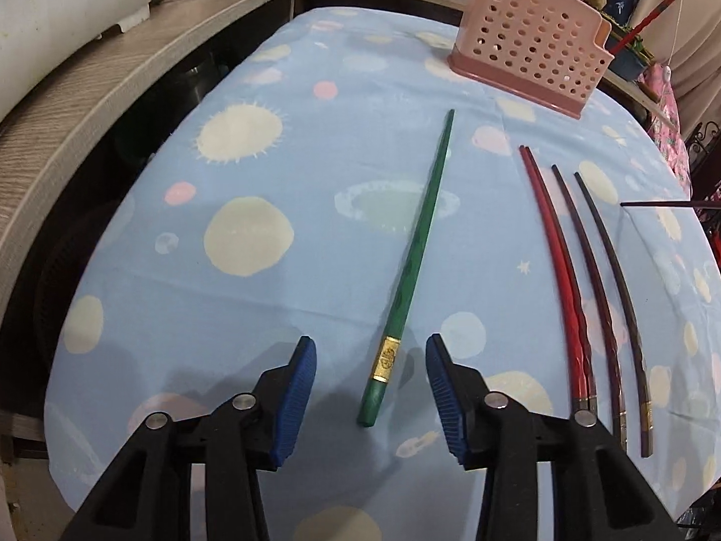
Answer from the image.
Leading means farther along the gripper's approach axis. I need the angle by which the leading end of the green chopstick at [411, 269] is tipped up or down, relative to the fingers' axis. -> up by 43°
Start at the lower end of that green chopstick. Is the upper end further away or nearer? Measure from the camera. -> further away
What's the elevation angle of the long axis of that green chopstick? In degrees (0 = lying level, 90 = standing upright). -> 0°
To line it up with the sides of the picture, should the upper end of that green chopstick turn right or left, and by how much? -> turn it left by 16°
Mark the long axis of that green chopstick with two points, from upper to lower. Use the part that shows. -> [451, 109] and [363, 426]
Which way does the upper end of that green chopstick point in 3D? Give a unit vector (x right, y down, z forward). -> (0.31, -0.82, 0.47)
